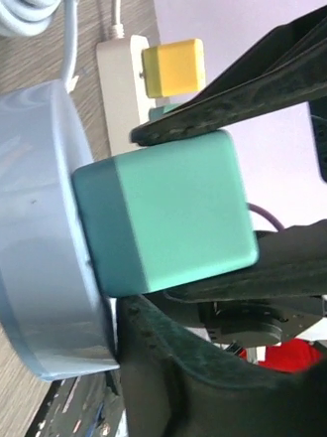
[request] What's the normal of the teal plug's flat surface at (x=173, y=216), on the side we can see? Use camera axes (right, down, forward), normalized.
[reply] [0.20, 0.11, -0.97]
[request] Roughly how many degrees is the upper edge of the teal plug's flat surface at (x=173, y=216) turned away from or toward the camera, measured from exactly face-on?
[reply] Toward by 6°.
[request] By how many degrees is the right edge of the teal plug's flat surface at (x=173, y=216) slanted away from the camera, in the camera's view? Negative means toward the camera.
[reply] 13
